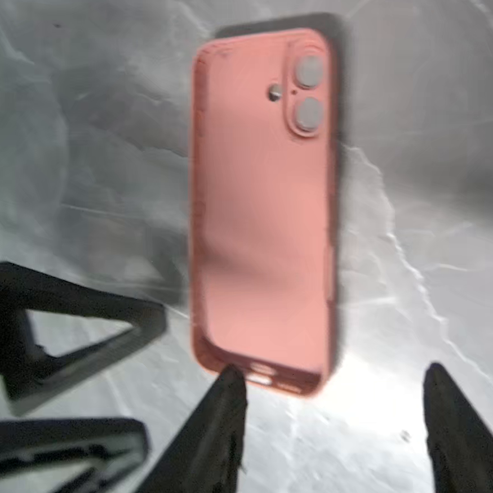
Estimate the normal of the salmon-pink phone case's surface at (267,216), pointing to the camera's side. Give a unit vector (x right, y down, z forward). (-0.54, 0.19, -0.82)
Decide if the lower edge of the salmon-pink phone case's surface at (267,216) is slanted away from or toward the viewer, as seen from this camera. Away from the viewer
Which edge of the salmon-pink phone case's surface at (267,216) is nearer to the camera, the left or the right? The right edge
